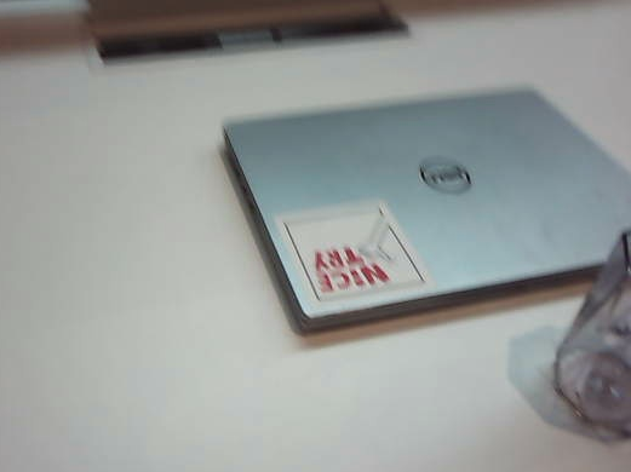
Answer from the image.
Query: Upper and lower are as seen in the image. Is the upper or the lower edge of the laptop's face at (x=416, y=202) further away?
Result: upper
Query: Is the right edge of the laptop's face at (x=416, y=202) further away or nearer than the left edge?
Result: further away
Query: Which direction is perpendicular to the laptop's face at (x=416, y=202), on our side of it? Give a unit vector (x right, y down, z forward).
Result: (0.14, -0.72, -0.68)
